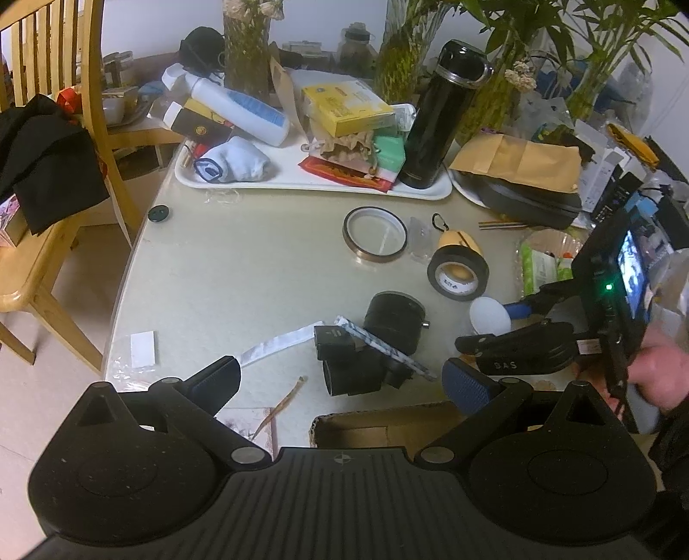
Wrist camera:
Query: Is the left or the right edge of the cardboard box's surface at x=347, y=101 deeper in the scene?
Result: The right edge.
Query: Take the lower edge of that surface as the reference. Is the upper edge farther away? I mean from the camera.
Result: Yes.
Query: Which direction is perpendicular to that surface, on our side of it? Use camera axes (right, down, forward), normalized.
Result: (0.12, -0.48, -0.87)
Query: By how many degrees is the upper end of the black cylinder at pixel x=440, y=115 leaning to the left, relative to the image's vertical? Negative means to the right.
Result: -23
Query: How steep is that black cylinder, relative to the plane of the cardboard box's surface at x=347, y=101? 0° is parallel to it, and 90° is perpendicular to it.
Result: 85 degrees.
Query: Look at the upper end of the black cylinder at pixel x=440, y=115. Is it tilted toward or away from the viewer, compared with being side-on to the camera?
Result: Toward the viewer.
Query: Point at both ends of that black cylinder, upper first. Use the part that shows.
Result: x=469, y=45 and x=409, y=186
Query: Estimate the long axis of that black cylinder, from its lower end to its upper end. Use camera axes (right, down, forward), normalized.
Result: (0.18, -0.53, -0.83)
